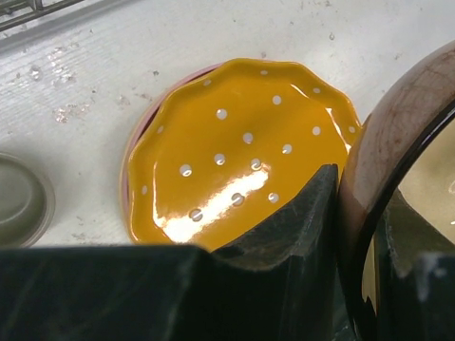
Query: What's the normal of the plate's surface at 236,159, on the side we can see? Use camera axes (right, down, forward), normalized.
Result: (0.24, 0.16, -0.96)
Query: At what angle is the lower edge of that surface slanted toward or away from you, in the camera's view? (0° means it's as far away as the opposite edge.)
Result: away by 8 degrees
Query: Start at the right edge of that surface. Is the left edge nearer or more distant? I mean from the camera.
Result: nearer
